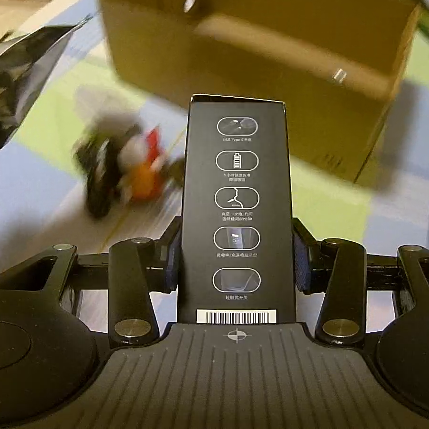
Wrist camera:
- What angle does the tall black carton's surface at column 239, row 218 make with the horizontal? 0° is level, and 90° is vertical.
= 10°
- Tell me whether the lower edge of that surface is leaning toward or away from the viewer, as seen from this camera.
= Toward the viewer
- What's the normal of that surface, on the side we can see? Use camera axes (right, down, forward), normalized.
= [-0.03, -0.31, -0.95]
